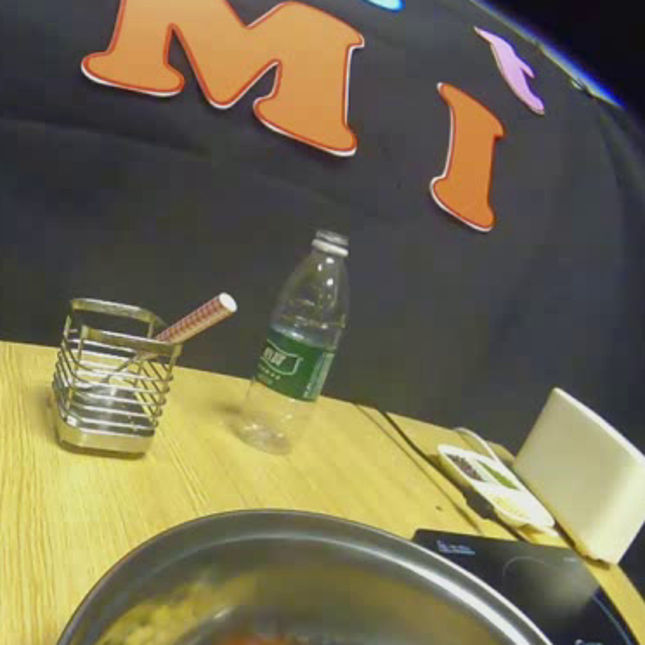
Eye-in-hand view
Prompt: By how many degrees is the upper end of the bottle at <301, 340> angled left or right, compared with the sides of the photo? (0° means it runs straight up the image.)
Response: 19 degrees right

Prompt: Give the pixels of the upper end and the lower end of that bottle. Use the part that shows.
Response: <334, 232> and <258, 447>

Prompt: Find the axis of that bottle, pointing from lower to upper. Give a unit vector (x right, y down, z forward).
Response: x=0.34, y=-0.94, z=0.01

